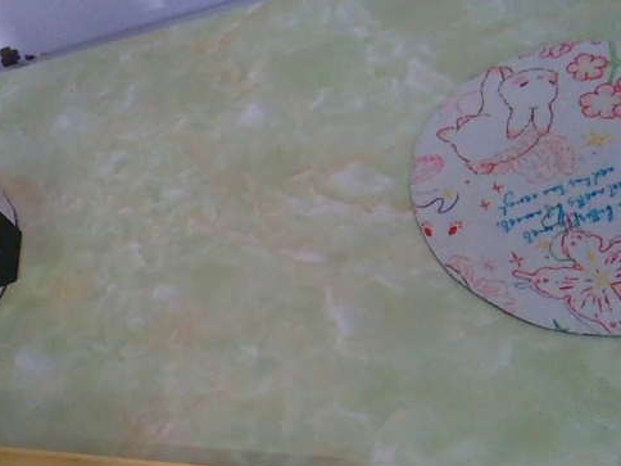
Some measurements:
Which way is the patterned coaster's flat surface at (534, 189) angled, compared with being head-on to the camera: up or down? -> up
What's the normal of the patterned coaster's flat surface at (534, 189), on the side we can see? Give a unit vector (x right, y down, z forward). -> x=-0.19, y=-0.47, z=-0.86
